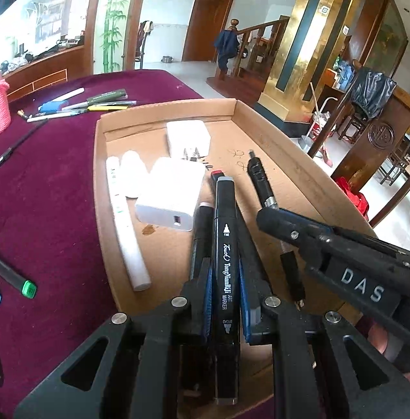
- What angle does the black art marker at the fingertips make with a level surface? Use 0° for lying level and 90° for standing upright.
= 11 degrees
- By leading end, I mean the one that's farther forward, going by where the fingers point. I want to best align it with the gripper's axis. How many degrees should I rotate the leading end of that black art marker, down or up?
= Turn it 49 degrees down
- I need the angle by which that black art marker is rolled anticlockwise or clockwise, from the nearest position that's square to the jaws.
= 1 degree anticlockwise
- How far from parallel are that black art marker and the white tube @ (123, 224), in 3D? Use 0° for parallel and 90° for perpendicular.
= 27 degrees
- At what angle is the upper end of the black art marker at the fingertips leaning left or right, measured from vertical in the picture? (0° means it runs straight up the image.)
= 1 degree left
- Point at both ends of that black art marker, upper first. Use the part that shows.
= (223, 176) and (228, 404)
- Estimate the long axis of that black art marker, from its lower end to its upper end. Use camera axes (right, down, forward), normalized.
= x=0.03, y=-0.90, z=0.44
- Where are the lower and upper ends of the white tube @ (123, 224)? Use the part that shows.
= (143, 290) and (111, 156)
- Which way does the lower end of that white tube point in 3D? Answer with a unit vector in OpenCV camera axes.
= x=0.41, y=0.77, z=-0.49
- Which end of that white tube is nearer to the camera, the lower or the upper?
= Lower
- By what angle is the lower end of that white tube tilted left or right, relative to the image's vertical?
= 14 degrees right
